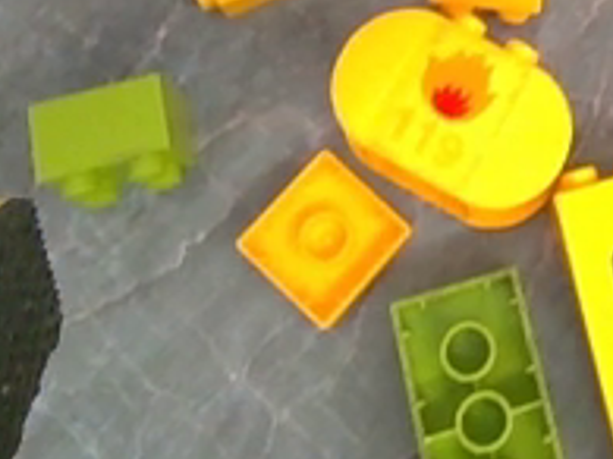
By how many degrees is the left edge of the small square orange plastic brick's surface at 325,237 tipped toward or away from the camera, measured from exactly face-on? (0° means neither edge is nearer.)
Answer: 4° away.
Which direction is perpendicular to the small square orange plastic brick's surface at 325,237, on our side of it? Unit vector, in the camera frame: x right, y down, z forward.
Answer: [-0.09, -0.11, -0.99]
